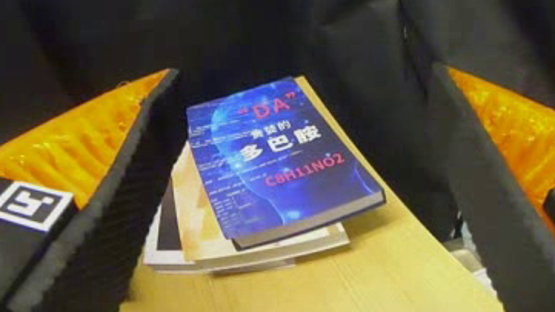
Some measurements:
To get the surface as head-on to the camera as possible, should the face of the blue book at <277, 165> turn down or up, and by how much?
Turn it 38 degrees down

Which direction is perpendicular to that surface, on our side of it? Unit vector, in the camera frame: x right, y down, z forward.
x=-0.29, y=-0.61, z=-0.74

